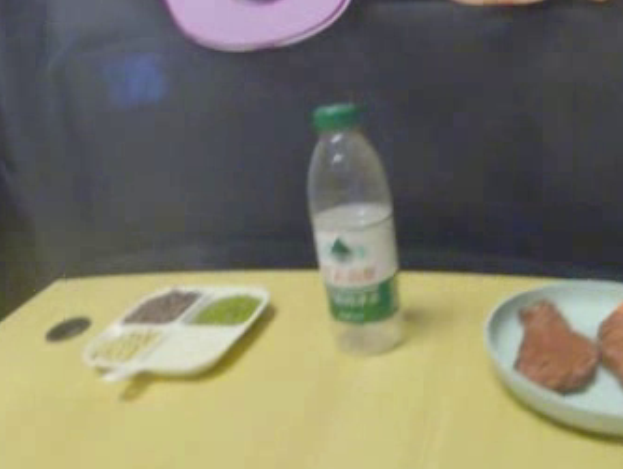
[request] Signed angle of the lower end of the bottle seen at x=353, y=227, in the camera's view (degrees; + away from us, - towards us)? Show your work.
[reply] Ends: lower x=371, y=351; upper x=335, y=105
Axis, upper to lower (right, down, forward): x=0.15, y=0.97, z=0.21
Result: 12
